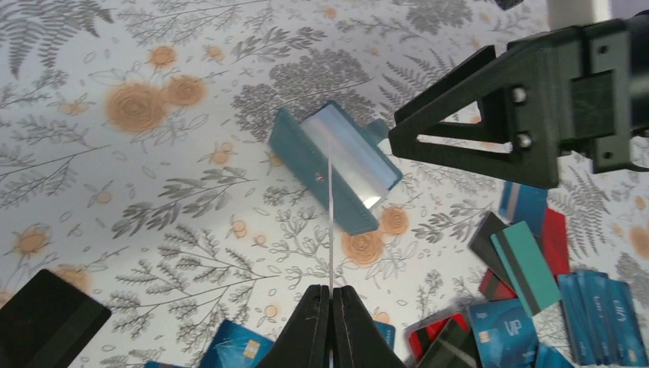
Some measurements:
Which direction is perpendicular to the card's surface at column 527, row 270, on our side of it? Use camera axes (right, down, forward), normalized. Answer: (0.30, -0.31, -0.90)
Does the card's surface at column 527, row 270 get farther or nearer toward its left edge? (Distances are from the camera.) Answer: nearer
